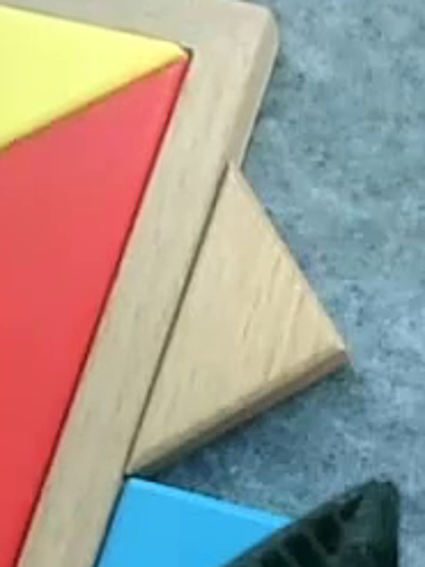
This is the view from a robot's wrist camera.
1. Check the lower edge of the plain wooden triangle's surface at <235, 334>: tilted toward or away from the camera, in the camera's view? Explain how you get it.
Normal (right, down, forward): (-0.24, -0.31, -0.92)
Result: toward
